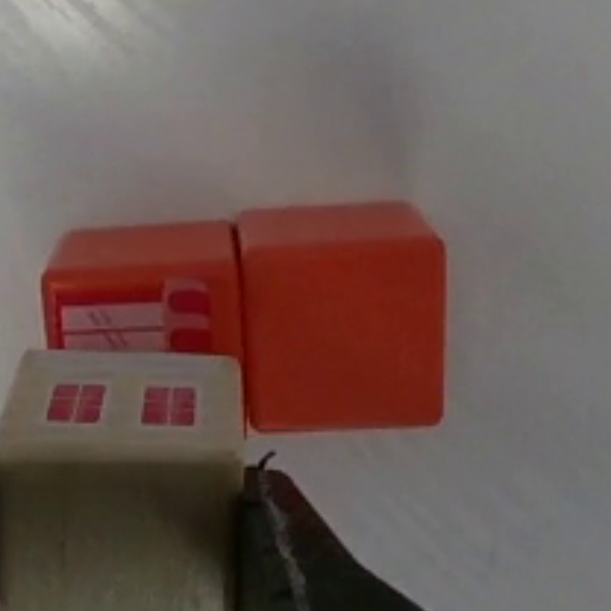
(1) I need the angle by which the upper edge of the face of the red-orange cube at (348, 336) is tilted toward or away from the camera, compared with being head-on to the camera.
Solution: Toward by 16 deg
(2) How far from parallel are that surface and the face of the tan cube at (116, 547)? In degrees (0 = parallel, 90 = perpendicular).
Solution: 2 deg
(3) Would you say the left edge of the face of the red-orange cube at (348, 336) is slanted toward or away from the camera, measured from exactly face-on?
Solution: Toward
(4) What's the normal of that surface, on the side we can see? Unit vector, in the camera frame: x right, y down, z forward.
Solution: (0.11, 0.25, -0.96)
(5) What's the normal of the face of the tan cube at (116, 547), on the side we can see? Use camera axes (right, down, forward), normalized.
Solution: (0.09, 0.29, -0.95)
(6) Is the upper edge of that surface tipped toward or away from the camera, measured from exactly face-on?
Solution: Toward
